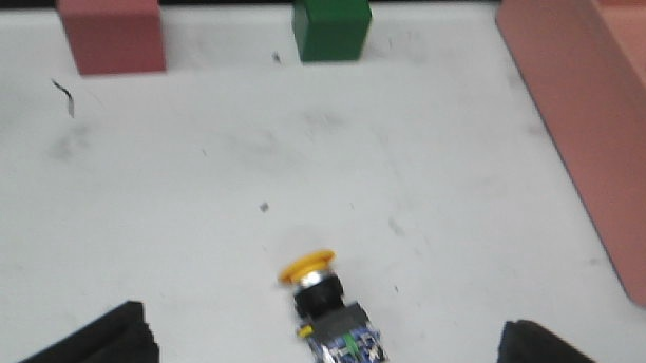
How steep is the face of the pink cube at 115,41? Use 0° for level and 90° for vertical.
88 degrees

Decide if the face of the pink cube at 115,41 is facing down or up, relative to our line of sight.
Down

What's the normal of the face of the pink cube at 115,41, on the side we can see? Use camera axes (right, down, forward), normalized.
x=0.18, y=0.86, z=-0.47

